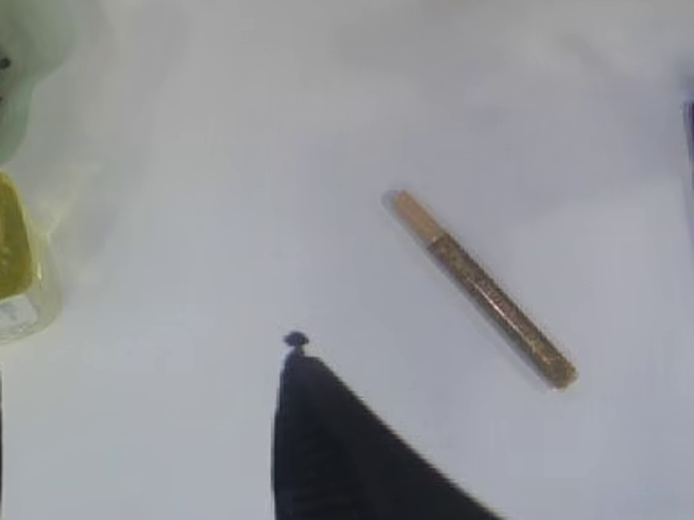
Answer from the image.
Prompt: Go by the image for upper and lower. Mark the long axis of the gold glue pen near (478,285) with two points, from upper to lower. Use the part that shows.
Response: (395,194) and (570,384)

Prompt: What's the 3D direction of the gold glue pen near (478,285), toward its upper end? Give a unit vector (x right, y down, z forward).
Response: [-0.65, -0.76, 0.01]

